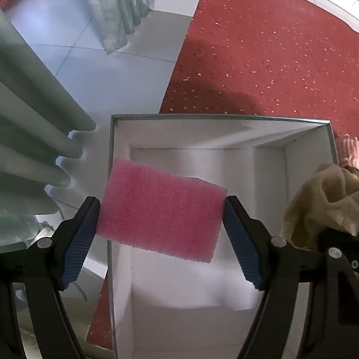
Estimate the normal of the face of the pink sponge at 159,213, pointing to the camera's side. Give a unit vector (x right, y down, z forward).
(0.17, -0.07, -0.98)

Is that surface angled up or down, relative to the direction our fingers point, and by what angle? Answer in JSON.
{"direction": "up", "degrees": 28}

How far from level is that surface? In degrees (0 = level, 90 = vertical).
7 degrees

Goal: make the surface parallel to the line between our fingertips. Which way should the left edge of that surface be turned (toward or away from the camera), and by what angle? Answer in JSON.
{"turn": "away", "degrees": 4}

